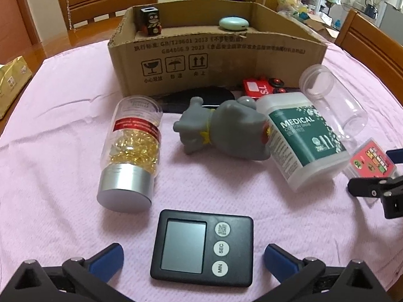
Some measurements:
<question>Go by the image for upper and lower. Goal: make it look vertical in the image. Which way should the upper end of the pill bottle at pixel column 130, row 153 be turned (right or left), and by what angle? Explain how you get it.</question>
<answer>Ends: upper column 140, row 95; lower column 123, row 212
Result: turn it 9° left</answer>
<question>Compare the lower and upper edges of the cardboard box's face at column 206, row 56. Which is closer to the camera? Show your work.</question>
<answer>Normal (right, down, forward): [0.20, 0.75, -0.63]
Result: the upper edge</answer>
